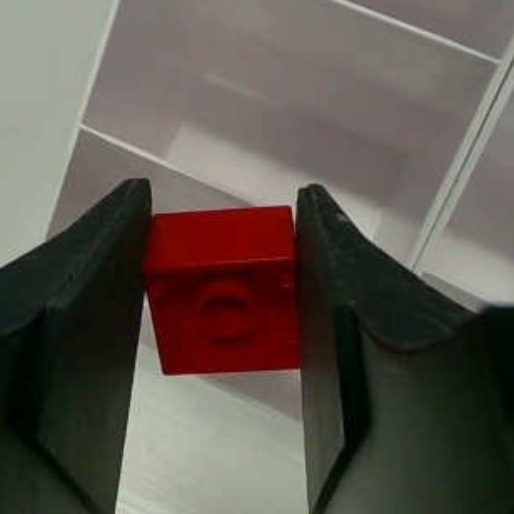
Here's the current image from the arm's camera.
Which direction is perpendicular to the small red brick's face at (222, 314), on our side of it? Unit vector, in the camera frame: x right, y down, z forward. (-0.02, 0.51, -0.86)
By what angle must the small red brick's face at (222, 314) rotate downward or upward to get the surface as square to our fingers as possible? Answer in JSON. {"turn": "down", "degrees": 31}
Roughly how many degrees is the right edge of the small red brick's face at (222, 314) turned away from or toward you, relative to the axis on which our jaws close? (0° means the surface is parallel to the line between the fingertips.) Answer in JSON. {"direction": "toward", "degrees": 2}
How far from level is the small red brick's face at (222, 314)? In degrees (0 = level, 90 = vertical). 34°
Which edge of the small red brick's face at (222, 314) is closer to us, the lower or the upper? upper
